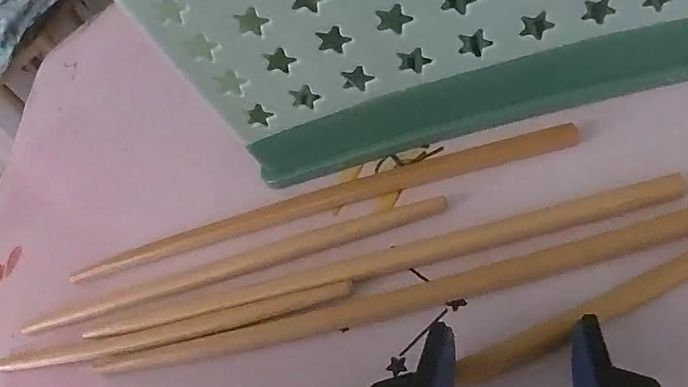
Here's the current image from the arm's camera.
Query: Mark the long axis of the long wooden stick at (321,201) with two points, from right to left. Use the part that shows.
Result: (579,133) and (71,278)
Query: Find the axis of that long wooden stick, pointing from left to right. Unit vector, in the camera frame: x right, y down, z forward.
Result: (0.88, -0.24, -0.42)
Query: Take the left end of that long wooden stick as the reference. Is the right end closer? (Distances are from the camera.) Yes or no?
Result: Yes
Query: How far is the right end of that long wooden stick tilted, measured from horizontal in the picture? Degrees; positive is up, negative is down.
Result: 16
